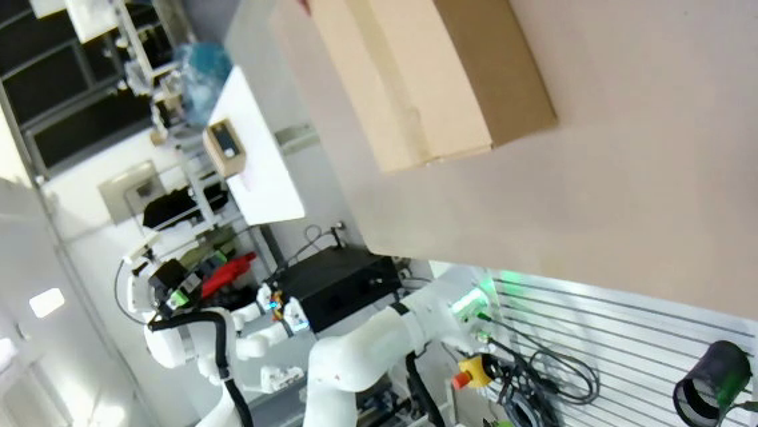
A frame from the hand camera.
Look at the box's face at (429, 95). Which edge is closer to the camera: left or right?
the right edge
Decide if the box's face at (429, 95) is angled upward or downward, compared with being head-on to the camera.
downward
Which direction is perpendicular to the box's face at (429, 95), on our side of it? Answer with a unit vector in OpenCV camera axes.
[-0.82, 0.39, -0.41]
